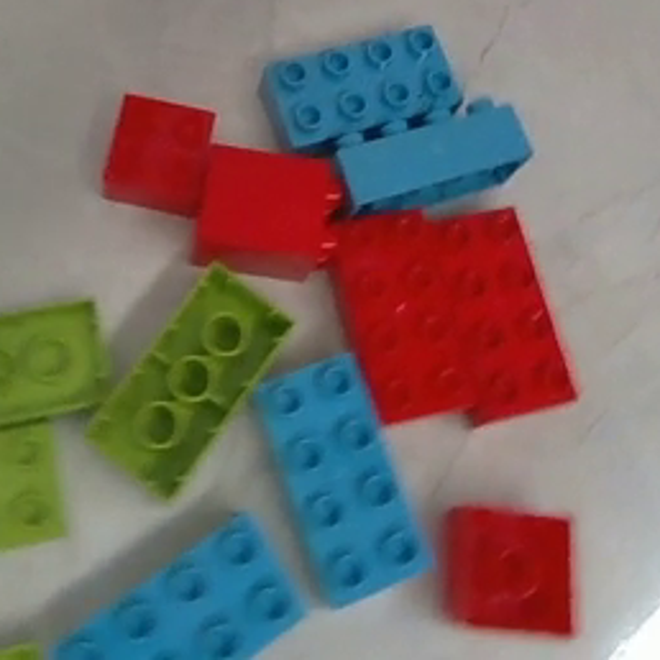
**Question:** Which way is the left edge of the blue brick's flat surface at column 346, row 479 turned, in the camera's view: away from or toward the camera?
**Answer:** Toward

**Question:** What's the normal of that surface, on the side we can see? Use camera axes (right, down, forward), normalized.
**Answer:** x=0.19, y=-0.19, z=-0.96

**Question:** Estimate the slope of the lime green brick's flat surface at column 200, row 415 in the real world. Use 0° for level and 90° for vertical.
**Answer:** 2 degrees

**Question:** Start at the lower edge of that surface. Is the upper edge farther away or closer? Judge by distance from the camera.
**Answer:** Farther away

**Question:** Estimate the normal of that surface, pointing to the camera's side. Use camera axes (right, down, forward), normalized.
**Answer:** x=0.18, y=-0.23, z=-0.96

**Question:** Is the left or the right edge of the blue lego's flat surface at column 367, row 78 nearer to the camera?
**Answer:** Left

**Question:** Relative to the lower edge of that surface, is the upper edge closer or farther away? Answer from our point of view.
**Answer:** Farther away

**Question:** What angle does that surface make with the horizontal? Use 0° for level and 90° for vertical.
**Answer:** 1 degree

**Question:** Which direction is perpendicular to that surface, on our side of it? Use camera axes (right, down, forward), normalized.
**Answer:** x=0.19, y=-0.21, z=-0.96

